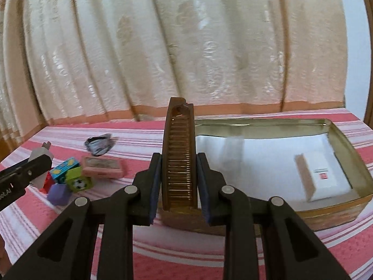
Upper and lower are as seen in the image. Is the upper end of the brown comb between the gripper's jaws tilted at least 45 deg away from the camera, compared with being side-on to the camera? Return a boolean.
False
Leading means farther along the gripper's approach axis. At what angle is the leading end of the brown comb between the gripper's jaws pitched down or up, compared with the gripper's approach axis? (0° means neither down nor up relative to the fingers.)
34 deg up.
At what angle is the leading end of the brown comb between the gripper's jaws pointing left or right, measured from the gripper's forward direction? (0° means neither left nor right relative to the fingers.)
2 deg right.
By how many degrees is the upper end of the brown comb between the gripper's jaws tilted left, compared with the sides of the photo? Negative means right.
-1
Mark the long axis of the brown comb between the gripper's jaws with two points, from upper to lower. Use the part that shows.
(180, 97) and (178, 214)
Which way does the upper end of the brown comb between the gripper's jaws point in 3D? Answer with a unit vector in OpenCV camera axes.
(-0.01, -0.85, 0.53)
